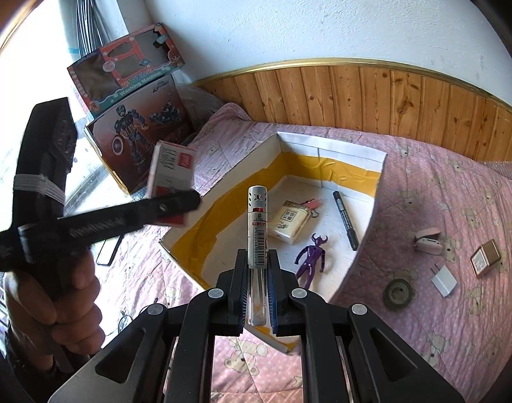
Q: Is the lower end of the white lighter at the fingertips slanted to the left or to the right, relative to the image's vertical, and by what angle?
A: 0 degrees
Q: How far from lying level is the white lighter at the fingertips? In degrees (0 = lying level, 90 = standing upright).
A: 31 degrees
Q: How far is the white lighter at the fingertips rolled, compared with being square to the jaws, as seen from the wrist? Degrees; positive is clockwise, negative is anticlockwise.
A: 0
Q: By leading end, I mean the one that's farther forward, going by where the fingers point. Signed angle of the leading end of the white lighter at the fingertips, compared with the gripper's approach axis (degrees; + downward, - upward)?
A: -63
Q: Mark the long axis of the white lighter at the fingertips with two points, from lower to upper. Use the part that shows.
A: x=257, y=326 and x=257, y=185
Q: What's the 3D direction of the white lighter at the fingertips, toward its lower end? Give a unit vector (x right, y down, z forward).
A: x=0.00, y=0.98, z=-0.22
